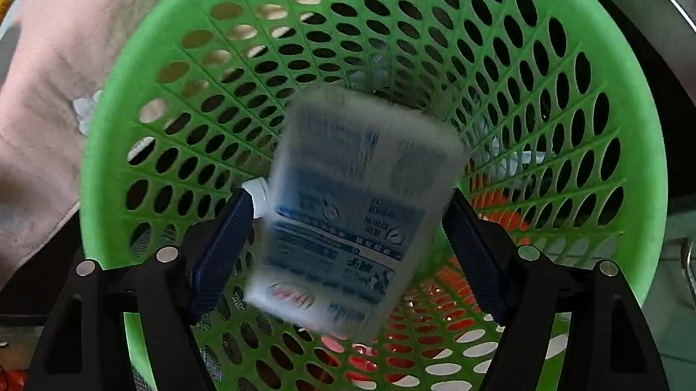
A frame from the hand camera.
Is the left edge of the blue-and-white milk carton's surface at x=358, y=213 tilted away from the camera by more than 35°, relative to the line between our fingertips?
No
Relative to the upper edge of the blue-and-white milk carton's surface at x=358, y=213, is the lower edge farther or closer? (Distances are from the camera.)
Farther
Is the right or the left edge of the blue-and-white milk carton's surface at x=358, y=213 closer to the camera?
The right edge
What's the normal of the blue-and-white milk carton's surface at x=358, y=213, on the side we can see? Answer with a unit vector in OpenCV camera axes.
[-0.23, 0.13, -0.96]
